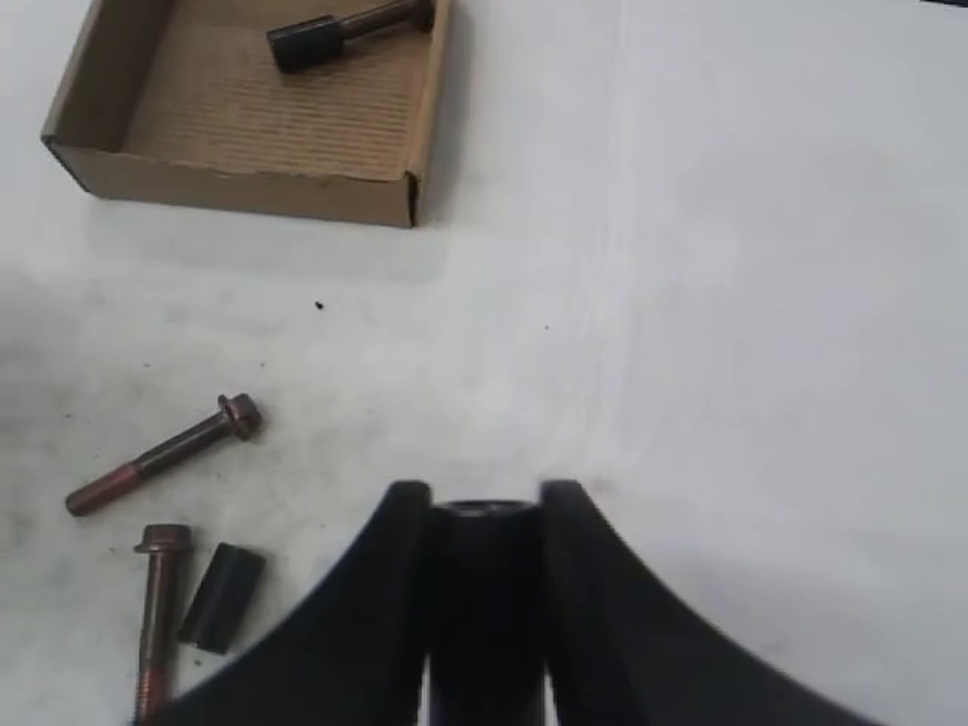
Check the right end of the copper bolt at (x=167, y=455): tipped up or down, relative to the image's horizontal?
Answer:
up
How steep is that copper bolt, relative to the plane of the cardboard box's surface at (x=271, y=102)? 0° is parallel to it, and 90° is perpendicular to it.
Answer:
6 degrees
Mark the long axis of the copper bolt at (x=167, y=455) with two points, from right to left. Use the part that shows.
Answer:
(x=255, y=404) and (x=69, y=511)
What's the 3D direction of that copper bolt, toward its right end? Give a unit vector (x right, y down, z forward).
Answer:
x=0.85, y=-0.51, z=0.13
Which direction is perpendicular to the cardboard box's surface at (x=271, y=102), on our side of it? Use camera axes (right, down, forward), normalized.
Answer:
x=0.03, y=-0.37, z=-0.93
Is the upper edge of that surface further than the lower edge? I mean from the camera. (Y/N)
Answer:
Y
